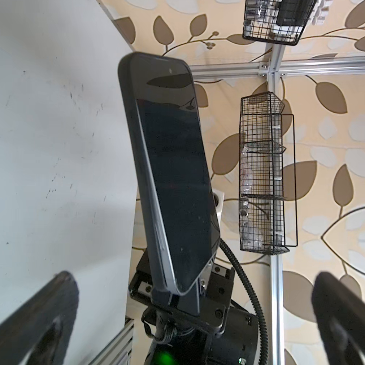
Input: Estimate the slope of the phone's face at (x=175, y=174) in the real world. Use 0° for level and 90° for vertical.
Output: 25°
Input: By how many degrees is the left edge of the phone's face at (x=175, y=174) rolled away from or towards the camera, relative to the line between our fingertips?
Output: 54° towards
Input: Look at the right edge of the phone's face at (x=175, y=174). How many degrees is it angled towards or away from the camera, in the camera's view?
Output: 50° away
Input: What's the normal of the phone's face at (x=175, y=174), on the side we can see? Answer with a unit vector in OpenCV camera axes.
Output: (0.78, -0.03, -0.63)
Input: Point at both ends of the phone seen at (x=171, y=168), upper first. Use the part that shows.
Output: (x=153, y=50) and (x=191, y=292)
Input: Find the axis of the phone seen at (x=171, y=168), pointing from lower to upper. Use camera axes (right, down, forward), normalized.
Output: (-0.17, -0.97, -0.18)
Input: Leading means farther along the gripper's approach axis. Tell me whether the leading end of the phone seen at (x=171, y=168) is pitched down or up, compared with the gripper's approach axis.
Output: Up
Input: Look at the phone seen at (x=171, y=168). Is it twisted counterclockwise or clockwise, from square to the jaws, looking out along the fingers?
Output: Counterclockwise
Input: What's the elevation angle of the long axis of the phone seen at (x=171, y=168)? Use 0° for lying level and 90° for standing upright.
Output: 9°
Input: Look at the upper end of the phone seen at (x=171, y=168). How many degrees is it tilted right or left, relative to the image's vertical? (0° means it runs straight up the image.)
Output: 9° left
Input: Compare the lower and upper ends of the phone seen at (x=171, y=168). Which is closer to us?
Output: Upper
